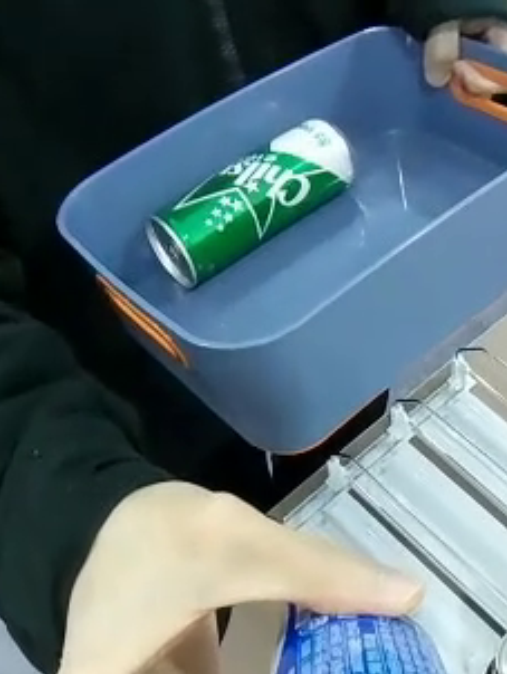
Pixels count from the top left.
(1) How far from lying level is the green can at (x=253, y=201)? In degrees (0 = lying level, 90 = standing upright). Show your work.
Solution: Ends: right (x=347, y=143); left (x=161, y=263)
Axis, left to right (right, down, forward): x=0.76, y=-0.57, z=0.30
Up: x=-0.18, y=-0.61, z=-0.77
Result: 1 degree
